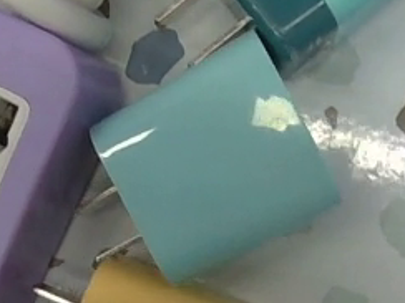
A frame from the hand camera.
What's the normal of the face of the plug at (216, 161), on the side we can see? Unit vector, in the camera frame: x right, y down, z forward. [-0.12, -0.05, -0.99]
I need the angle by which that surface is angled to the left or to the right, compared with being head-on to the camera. Left by 6°
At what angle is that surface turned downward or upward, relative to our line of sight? Up by 2°
